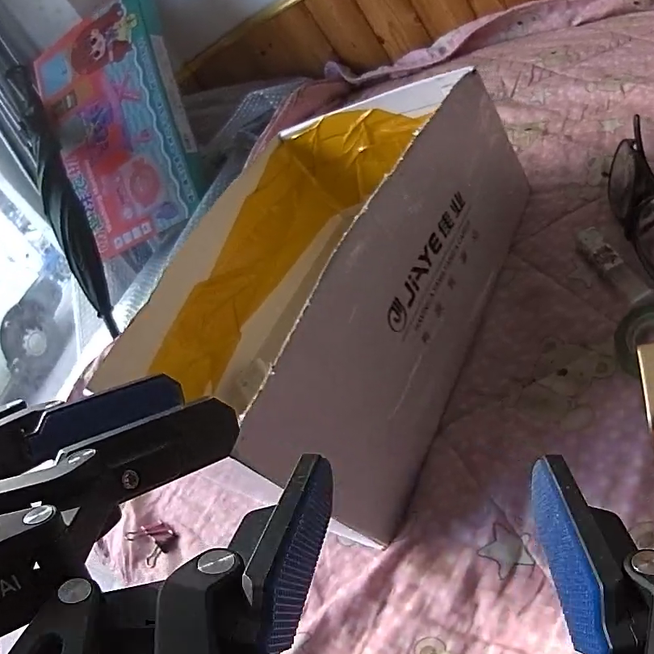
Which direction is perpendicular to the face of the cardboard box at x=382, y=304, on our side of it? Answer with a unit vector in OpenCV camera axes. (0.68, 0.01, -0.74)
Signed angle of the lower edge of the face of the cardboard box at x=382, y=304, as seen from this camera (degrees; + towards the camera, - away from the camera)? 2
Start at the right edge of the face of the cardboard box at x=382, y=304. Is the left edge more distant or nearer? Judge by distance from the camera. nearer
